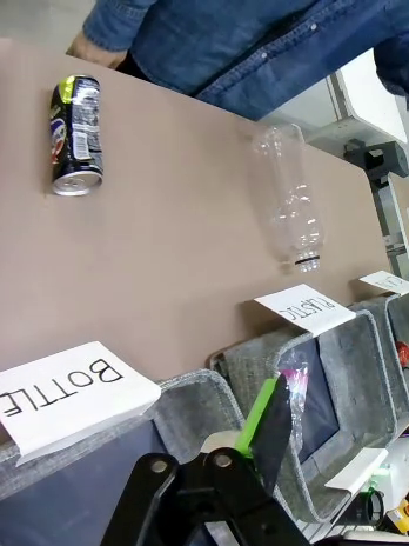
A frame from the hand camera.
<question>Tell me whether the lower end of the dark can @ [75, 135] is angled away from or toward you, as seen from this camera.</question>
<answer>Toward.</answer>
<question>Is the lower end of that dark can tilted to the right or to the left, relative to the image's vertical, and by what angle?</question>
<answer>Right by 2 deg.</answer>
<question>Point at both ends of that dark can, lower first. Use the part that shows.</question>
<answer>[79, 195] and [75, 75]</answer>
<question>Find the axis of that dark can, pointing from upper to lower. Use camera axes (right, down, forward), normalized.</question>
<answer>(0.22, 0.97, -0.09)</answer>
